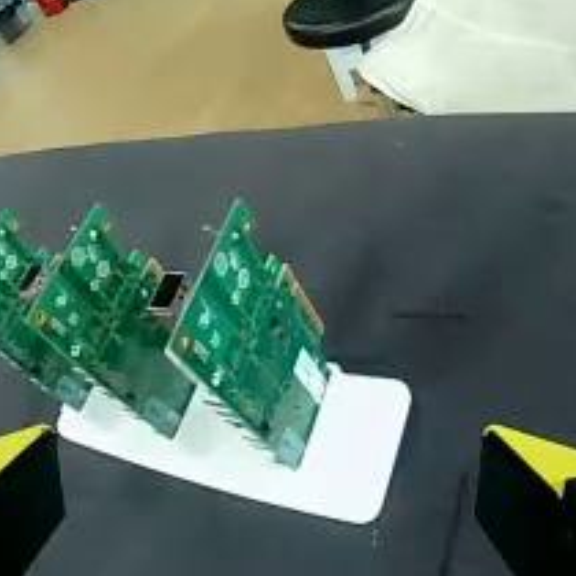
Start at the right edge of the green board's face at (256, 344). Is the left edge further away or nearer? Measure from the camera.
nearer

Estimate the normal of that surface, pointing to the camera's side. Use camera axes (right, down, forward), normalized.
(0.88, 0.06, -0.46)

